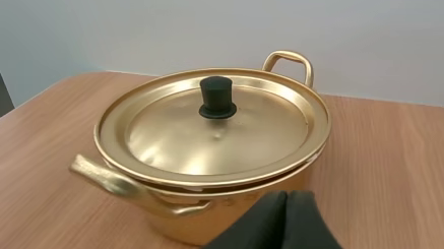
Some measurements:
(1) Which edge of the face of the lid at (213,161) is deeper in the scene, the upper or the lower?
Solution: Upper.
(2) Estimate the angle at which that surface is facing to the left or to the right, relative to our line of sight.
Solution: Left by 7 degrees.
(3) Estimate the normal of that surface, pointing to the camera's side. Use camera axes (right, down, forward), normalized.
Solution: x=-0.05, y=-0.85, z=-0.52
